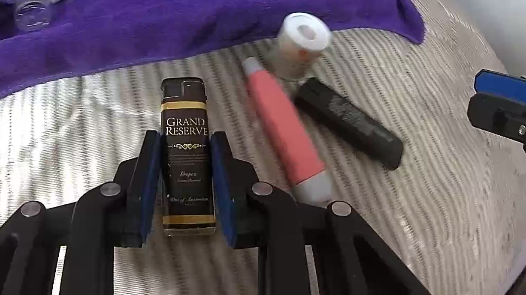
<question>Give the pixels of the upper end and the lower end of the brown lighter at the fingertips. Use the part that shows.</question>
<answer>[181, 77] and [191, 233]</answer>
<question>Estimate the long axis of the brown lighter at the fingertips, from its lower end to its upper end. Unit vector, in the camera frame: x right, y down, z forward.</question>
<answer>[-0.17, -0.95, 0.26]</answer>
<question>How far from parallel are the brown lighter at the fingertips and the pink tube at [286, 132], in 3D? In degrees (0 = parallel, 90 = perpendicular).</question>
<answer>14 deg</answer>
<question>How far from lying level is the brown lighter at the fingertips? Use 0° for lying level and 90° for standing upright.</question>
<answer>1 deg</answer>
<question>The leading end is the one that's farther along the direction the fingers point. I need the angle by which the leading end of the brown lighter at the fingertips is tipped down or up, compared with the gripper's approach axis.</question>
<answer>41 deg up</answer>
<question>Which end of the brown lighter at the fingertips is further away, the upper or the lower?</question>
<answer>upper</answer>
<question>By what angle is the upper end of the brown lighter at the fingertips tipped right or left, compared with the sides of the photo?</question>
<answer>3 deg left</answer>
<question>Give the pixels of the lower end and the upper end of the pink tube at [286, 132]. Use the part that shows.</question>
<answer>[321, 207] and [247, 58]</answer>
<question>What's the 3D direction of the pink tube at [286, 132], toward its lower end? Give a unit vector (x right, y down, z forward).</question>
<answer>[0.41, 0.89, -0.22]</answer>
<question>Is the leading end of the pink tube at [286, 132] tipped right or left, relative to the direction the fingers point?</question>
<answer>left</answer>
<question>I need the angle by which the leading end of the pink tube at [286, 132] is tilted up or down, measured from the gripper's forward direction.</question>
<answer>38 deg up</answer>
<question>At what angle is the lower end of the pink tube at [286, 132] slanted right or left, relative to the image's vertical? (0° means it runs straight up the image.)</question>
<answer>26 deg right</answer>
